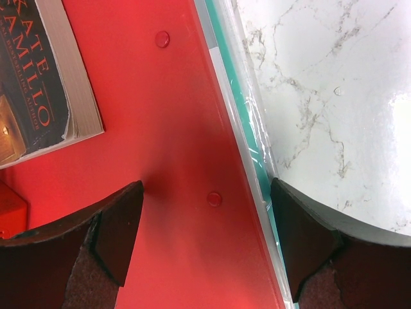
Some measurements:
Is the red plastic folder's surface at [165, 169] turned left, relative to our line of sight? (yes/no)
yes

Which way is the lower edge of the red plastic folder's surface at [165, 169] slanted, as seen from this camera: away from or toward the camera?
away

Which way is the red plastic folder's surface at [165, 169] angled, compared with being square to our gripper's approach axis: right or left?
left

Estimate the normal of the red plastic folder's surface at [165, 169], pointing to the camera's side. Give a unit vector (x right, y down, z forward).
(-0.33, 0.19, -0.93)

